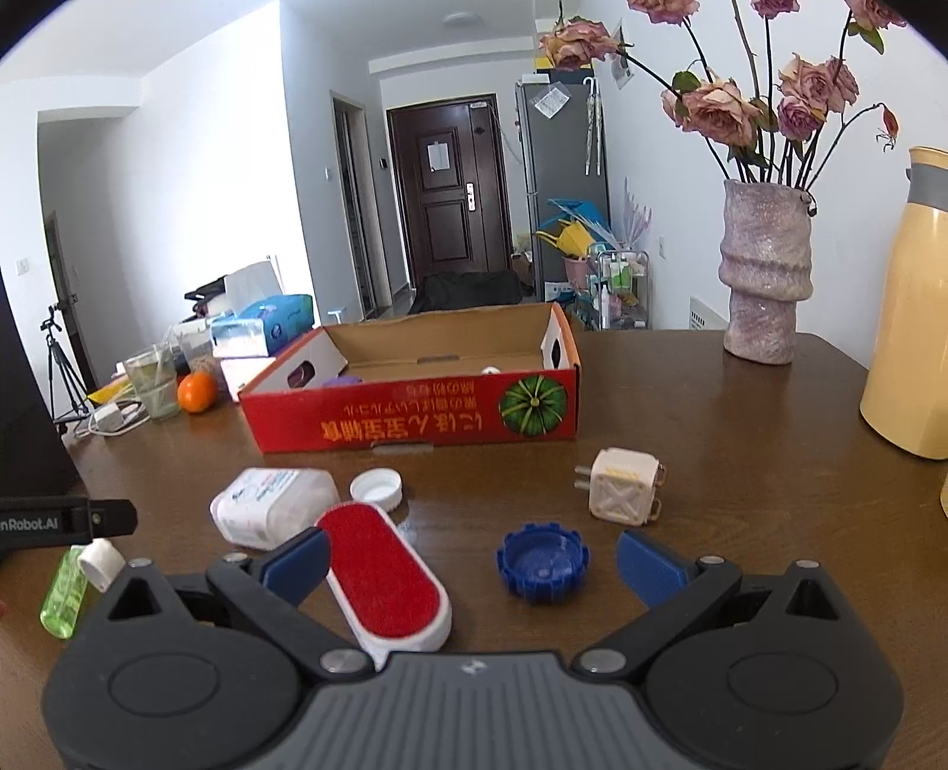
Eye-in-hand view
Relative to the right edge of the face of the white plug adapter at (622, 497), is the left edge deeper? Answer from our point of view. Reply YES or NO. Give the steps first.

Normal (right, down, forward): x=-0.50, y=0.36, z=-0.79
Result: YES

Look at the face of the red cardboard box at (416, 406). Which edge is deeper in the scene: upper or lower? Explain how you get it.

Normal (right, down, forward): x=-0.08, y=0.47, z=-0.88
Result: the lower edge

